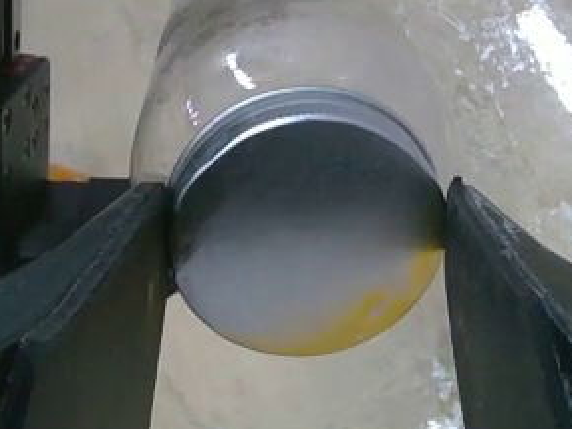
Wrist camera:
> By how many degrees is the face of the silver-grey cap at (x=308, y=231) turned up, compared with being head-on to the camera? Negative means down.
-34
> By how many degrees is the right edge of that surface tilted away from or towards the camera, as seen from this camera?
Away by 3°.
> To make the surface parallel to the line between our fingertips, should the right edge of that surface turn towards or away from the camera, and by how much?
Turn it towards the camera by 3°.
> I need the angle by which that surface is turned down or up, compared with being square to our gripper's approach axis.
Up by 26°.
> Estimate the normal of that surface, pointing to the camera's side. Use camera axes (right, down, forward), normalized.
[0.01, 0.54, -0.84]
